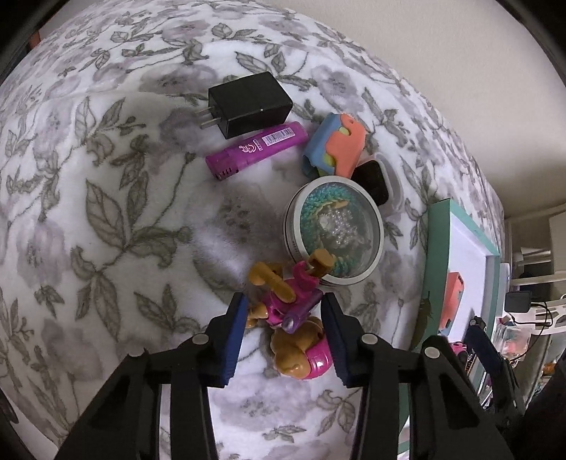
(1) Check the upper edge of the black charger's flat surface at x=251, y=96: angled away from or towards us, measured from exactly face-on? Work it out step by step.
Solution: Normal (right, down, forward): (0.24, -0.10, -0.96)
Result: away
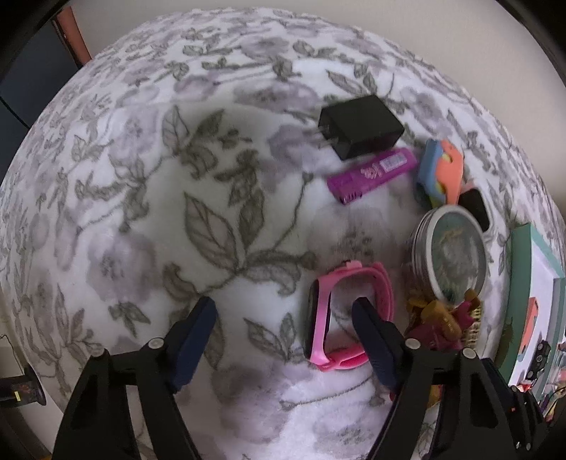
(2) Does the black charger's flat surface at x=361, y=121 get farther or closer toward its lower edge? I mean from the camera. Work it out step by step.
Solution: Normal (right, down, forward): (-0.05, -0.19, -0.98)
Result: closer
